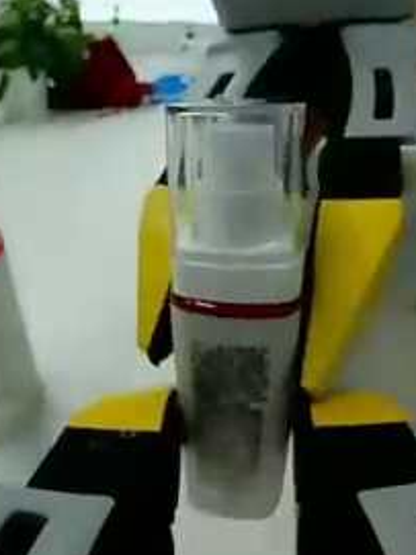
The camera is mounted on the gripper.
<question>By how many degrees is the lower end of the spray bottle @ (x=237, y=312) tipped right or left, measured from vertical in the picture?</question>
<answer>Right by 1 deg.</answer>
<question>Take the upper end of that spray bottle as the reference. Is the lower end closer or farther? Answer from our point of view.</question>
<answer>Farther.</answer>
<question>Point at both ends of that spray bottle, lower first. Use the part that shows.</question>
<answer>(x=240, y=517) and (x=230, y=103)</answer>
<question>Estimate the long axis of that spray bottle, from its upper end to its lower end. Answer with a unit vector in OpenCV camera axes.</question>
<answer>[0.04, 0.96, 0.29]</answer>
